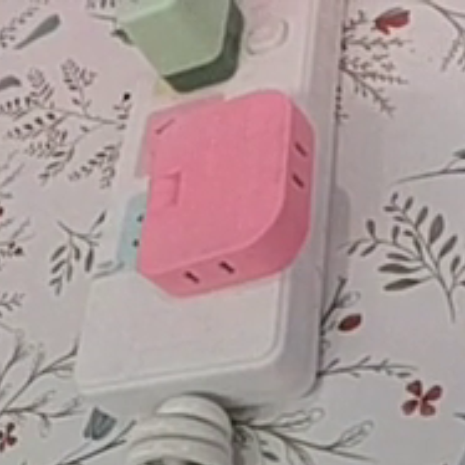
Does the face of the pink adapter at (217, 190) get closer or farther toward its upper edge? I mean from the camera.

farther

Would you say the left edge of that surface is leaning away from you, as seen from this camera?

yes

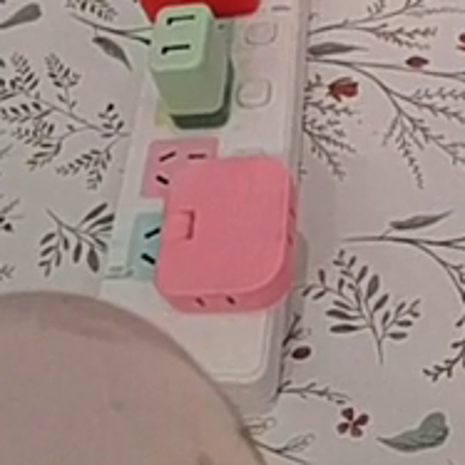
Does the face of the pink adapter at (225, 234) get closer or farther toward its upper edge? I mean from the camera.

farther

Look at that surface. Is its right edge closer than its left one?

yes

